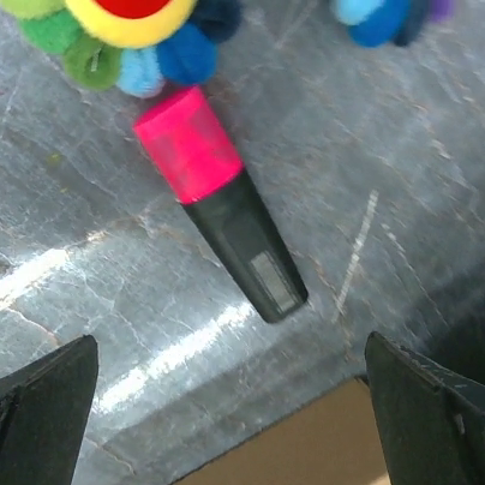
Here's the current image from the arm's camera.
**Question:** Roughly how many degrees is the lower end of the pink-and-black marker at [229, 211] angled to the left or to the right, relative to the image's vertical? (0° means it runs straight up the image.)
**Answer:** 31° right.

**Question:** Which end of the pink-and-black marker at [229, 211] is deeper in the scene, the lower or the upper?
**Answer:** Lower.

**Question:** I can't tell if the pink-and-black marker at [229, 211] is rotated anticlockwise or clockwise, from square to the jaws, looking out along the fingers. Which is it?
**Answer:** Anticlockwise.

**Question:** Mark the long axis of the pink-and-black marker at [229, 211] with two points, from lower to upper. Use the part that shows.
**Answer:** [291, 313] and [162, 102]

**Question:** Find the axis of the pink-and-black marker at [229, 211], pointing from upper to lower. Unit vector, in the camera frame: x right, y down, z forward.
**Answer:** [0.45, 0.72, 0.54]

